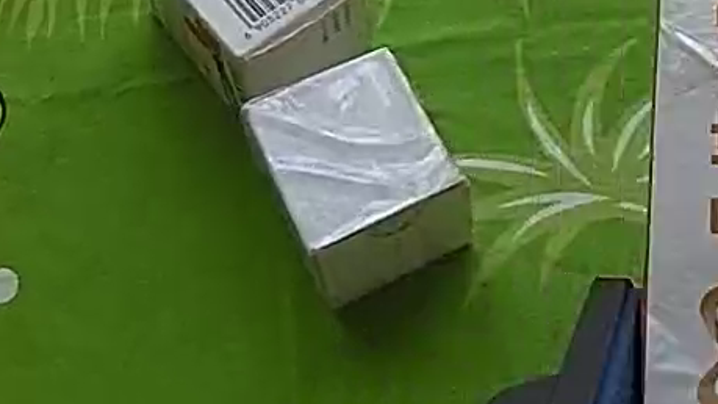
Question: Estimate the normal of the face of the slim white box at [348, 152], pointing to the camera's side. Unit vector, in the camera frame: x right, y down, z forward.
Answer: x=-0.12, y=-0.47, z=-0.87

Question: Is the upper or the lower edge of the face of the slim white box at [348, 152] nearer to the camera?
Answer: lower

